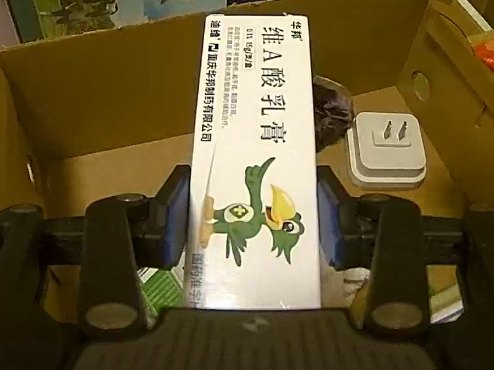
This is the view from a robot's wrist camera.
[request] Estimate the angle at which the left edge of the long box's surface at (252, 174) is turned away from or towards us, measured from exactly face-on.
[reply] Towards by 1°
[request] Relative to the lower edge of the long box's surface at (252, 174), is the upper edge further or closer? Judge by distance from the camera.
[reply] Further
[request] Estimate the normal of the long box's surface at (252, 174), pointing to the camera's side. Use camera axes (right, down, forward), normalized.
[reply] [0.00, -0.38, -0.92]
